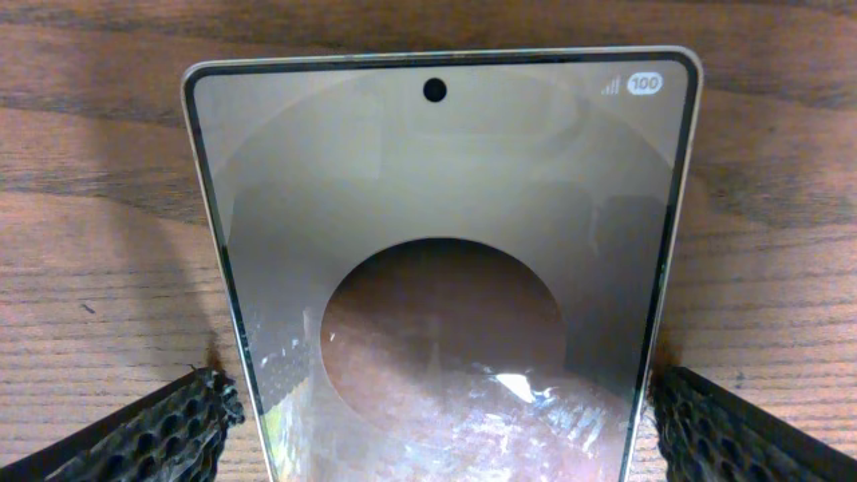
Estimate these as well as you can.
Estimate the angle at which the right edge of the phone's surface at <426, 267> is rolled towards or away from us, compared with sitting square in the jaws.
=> 0°.
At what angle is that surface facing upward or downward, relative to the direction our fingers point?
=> 4° up.
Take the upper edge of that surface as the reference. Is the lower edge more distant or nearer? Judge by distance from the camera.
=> More distant.
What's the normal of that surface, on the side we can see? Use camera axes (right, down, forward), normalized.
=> [-0.01, 0.37, -0.93]
